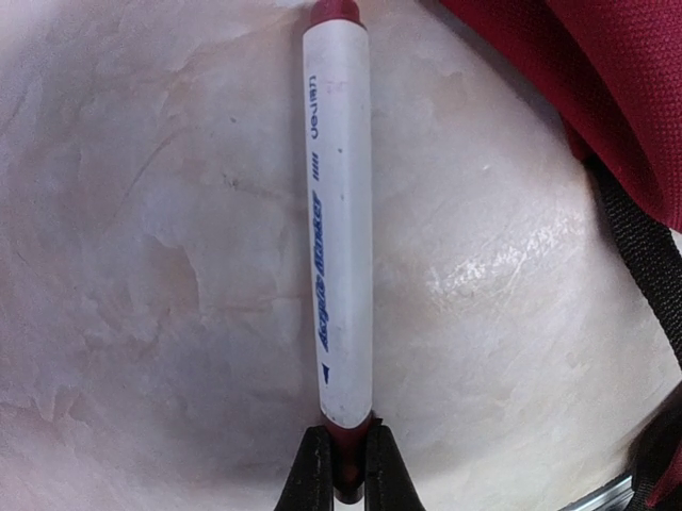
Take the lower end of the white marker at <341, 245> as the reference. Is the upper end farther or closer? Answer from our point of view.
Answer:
Closer.
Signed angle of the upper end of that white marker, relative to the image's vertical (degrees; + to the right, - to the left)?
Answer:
-2
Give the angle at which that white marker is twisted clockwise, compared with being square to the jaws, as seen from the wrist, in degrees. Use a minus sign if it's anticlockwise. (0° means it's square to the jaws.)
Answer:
0
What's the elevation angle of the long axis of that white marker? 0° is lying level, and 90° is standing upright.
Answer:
1 degree.
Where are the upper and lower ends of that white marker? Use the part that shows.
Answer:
<333, 0> and <348, 490>
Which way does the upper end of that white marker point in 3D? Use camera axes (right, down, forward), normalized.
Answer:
(-0.03, -0.97, -0.26)
